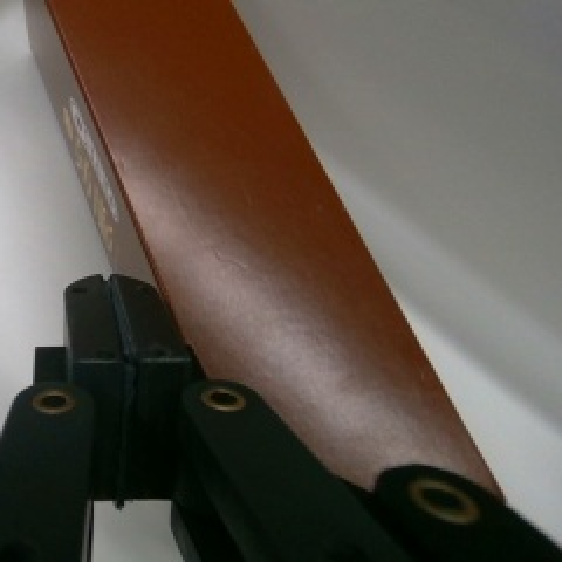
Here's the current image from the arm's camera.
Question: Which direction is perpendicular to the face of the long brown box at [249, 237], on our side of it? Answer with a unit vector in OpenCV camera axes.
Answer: [0.30, -0.31, -0.90]

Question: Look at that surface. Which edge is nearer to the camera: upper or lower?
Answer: lower

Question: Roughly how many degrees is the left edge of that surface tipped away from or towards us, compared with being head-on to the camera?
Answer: towards by 16°

